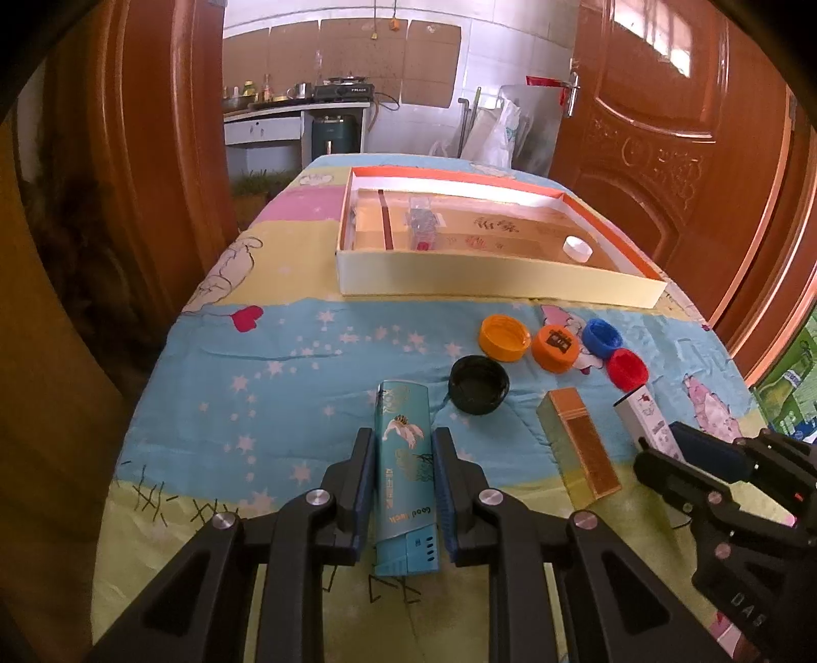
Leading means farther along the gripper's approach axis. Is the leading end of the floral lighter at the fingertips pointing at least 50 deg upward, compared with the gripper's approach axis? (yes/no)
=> No
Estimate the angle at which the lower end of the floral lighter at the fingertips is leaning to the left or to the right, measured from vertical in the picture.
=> 3 deg right
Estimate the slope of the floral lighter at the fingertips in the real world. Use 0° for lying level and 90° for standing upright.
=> 8 deg
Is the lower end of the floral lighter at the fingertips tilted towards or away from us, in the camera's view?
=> Towards
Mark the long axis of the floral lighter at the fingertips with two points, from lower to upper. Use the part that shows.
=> (x=411, y=575) and (x=400, y=380)
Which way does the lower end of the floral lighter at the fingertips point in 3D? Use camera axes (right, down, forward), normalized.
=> [0.06, 0.78, -0.62]
